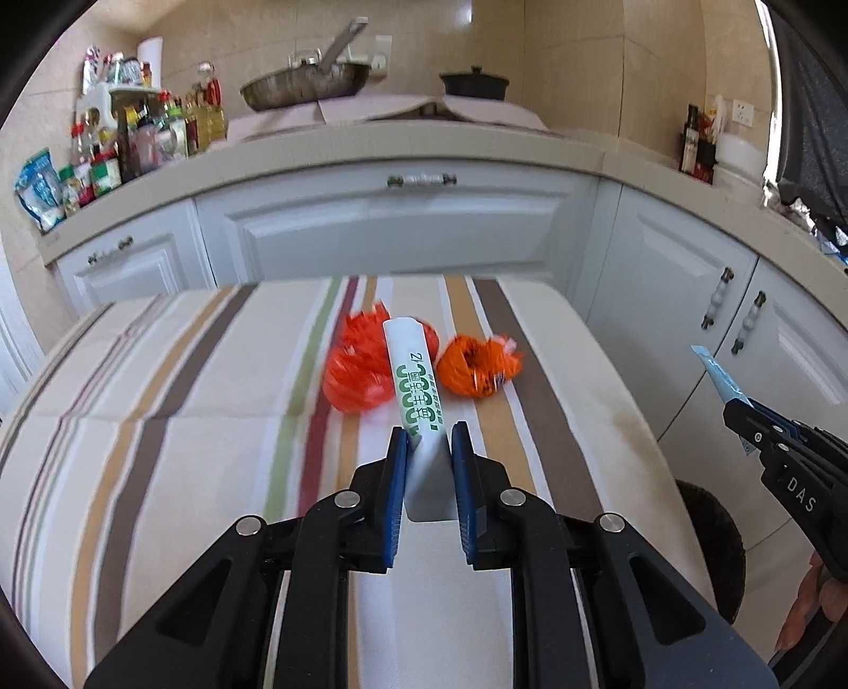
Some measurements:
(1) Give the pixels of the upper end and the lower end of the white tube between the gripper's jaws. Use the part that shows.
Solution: x=403, y=317 and x=439, y=522
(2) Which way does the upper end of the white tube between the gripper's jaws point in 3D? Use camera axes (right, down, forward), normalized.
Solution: x=-0.16, y=-0.80, z=0.57
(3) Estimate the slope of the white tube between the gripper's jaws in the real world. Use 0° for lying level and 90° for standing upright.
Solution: 17 degrees.
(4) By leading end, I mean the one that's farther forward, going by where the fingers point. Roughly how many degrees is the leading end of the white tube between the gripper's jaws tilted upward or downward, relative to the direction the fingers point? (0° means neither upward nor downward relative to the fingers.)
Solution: Up by 41 degrees.
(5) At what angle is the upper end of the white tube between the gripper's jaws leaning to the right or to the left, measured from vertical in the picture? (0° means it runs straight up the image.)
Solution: Left by 10 degrees.
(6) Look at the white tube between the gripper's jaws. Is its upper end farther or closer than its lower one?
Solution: Farther.
